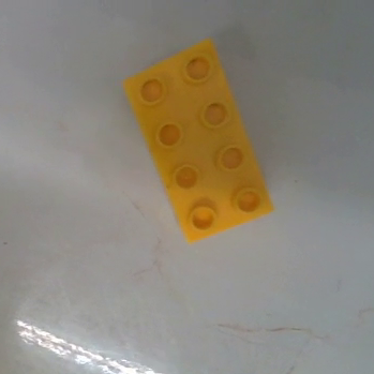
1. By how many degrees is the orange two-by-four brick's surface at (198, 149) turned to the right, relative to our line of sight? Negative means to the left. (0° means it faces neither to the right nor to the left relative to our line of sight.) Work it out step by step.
Normal (right, down, forward): x=0.10, y=0.10, z=-0.99
Result: 7
